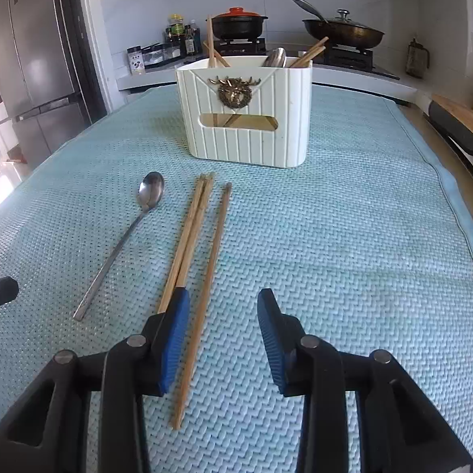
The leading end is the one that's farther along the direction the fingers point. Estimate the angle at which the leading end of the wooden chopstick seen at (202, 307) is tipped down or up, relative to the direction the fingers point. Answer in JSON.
{"direction": "up", "degrees": 31}
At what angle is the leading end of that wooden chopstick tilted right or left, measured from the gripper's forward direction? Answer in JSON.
{"direction": "right", "degrees": 10}
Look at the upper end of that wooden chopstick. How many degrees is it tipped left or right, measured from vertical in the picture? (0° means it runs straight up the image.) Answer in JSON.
{"direction": "right", "degrees": 12}
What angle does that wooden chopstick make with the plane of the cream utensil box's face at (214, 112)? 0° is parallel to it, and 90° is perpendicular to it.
78 degrees
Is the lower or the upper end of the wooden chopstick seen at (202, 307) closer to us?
Lower
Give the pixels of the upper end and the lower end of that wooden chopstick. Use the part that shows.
(229, 182) and (176, 429)
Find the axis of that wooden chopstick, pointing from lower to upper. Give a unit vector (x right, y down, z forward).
x=0.11, y=-0.74, z=0.67
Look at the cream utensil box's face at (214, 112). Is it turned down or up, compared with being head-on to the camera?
Down
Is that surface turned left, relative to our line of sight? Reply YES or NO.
YES
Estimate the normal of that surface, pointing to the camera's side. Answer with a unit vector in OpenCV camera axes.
x=-0.31, y=0.72, z=-0.62
